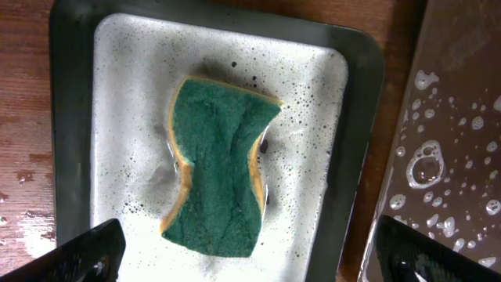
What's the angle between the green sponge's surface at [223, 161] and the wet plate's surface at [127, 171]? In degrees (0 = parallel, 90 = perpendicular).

5 deg

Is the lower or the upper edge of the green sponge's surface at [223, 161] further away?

Lower

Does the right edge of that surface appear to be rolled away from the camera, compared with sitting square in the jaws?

Yes

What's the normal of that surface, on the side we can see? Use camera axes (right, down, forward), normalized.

(0.21, 0.14, -0.97)

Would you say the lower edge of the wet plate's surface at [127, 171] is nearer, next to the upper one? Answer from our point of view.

No

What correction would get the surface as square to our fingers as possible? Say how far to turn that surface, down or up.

Turn it 15 deg down

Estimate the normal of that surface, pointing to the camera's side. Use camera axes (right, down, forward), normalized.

(0.13, 0.20, -0.97)

